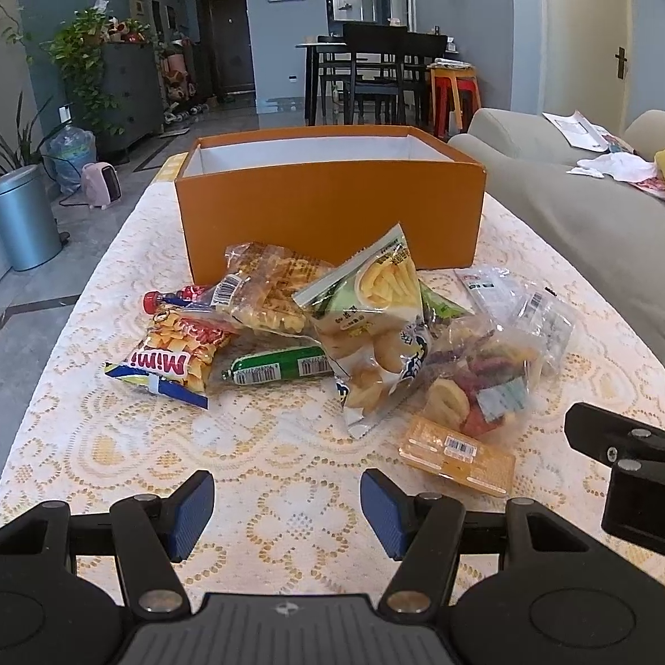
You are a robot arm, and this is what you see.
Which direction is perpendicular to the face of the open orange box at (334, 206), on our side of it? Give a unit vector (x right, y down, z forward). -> (0.18, 0.58, -0.79)
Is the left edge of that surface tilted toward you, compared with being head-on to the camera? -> Yes.
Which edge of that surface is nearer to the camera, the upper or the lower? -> Upper.
